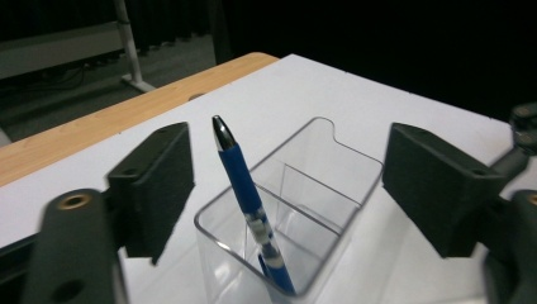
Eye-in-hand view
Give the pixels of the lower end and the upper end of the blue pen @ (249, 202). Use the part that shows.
(288, 295) and (215, 116)
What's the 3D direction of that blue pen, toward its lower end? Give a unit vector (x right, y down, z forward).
(0.30, 0.87, 0.39)
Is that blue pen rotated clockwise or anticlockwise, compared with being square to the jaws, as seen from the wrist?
Anticlockwise
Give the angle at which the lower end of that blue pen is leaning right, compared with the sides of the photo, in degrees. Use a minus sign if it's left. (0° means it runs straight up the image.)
22
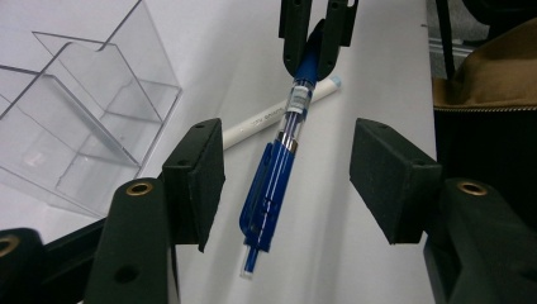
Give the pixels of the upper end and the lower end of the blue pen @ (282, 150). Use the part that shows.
(321, 23) and (242, 276)
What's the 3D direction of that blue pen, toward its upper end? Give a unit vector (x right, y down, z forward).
(0.28, -0.82, 0.50)
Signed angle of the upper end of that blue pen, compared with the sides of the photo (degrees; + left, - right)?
-17
